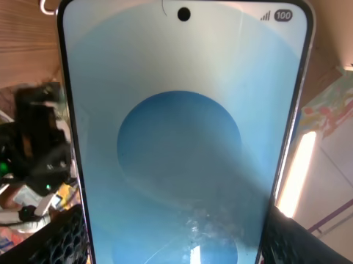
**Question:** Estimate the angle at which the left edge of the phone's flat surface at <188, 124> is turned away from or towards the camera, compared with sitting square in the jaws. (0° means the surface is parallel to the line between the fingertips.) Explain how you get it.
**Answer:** Normal (right, down, forward): (0.01, 0.35, -0.94)
Line between the fingertips: (1.00, 0.01, 0.00)
Result: 0°

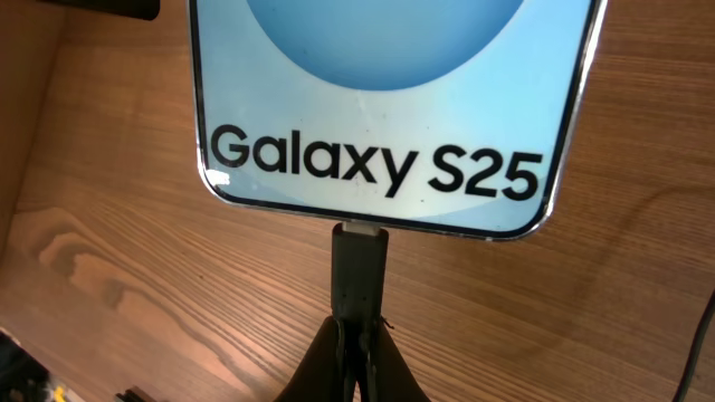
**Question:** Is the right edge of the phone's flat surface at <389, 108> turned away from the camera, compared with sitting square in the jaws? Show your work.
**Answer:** Normal (right, down, forward): (-0.18, 0.26, -0.95)
Line between the fingertips: (1.00, 0.01, 0.00)
Result: No

